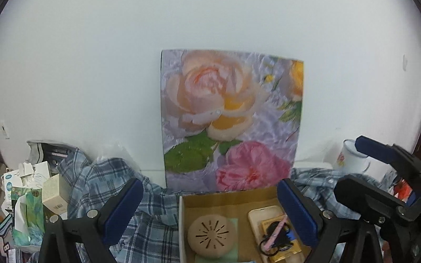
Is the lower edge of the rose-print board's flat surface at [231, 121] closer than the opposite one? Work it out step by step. Normal (right, down, forward): (0.06, 0.24, -0.97)
Result: no
